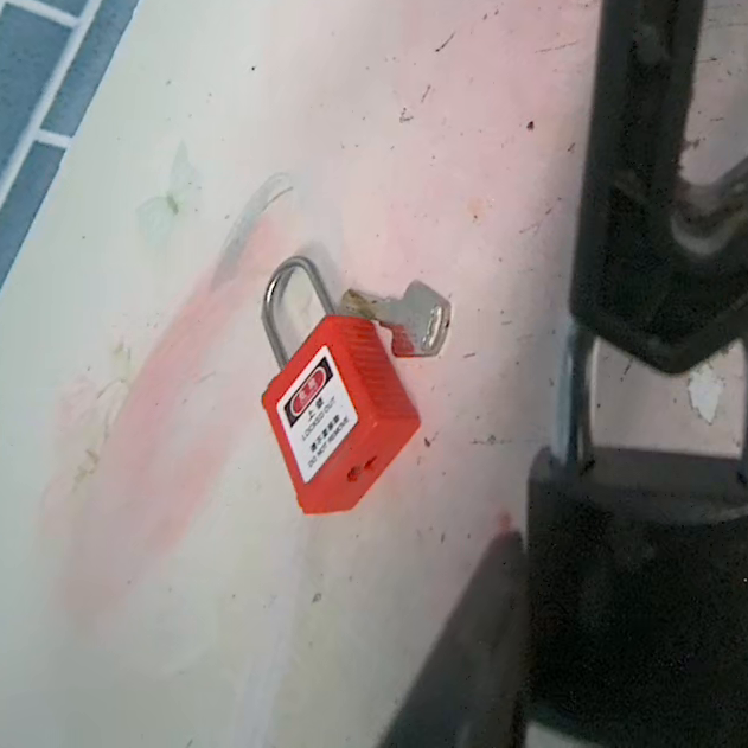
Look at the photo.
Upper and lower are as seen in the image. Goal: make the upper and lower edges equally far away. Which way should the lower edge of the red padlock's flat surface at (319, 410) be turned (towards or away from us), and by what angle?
Turn it 7° away from us

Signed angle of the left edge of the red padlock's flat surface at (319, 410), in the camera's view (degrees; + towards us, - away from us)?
-50

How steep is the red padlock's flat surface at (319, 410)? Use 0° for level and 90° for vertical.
1°

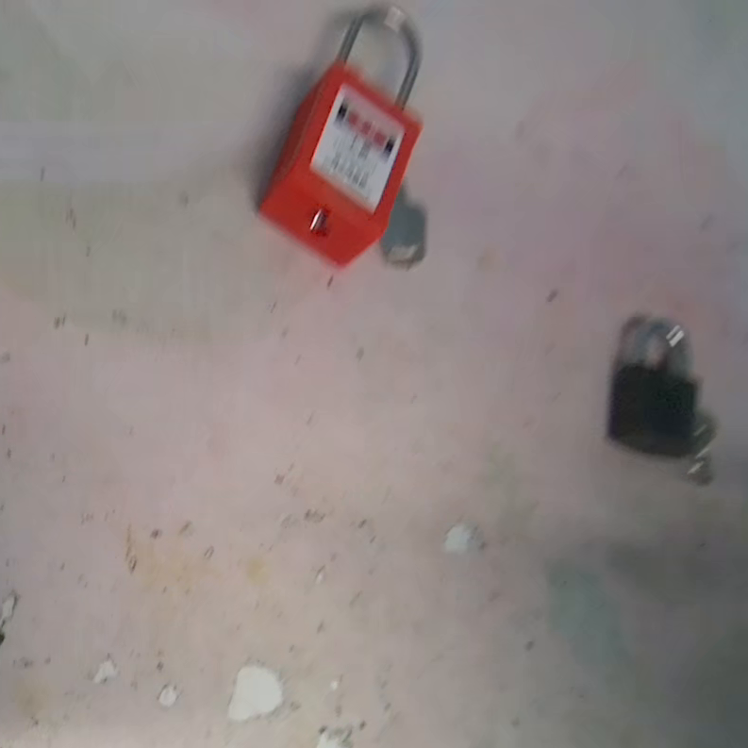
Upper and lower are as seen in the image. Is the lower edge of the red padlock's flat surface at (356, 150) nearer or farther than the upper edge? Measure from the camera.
Nearer

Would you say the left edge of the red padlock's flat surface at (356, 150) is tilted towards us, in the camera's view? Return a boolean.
True

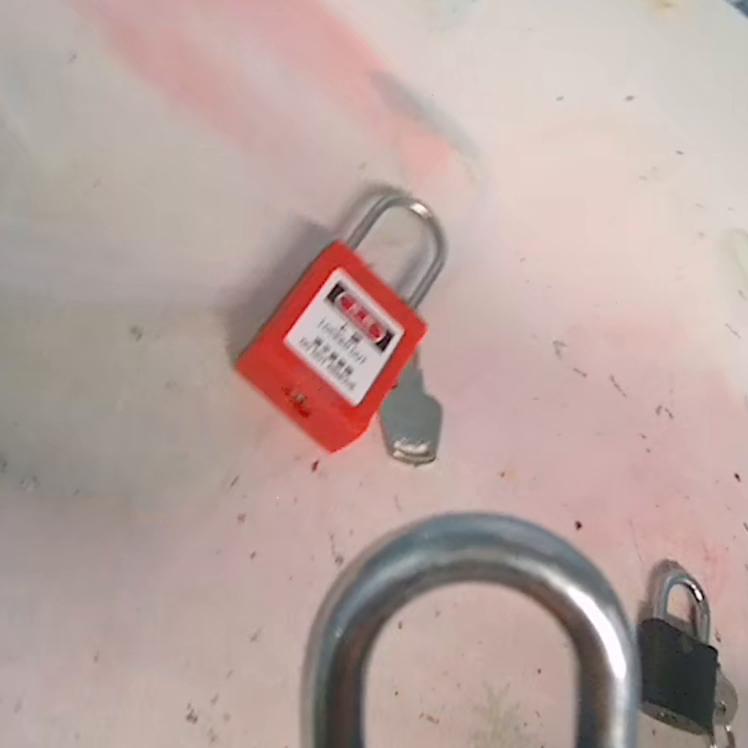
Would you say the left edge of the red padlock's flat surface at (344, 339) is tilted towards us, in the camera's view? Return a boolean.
True

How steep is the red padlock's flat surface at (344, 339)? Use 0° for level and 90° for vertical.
1°

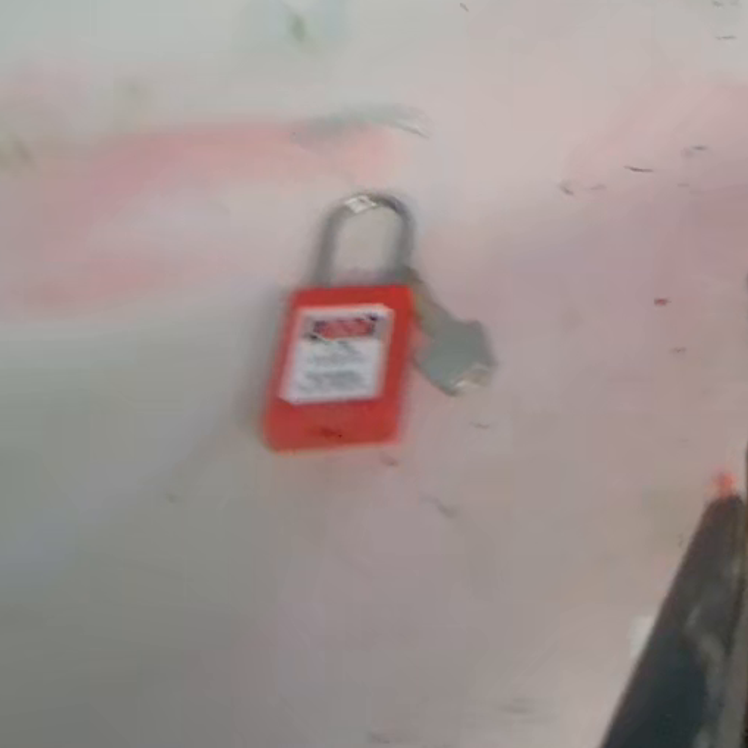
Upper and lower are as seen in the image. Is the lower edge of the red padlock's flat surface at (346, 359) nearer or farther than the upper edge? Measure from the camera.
Nearer

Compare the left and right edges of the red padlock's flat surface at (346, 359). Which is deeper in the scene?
Left

